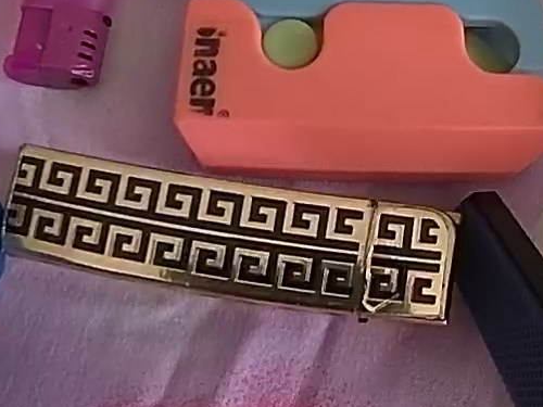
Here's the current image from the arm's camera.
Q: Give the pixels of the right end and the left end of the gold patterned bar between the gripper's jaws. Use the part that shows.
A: [456, 275] and [7, 186]
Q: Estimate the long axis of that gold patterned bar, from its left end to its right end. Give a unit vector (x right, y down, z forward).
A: [0.98, 0.18, -0.04]
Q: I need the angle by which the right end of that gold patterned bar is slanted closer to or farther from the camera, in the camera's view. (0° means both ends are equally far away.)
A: 6° closer
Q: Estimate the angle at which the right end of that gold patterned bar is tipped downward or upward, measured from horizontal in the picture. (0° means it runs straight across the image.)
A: 11° down
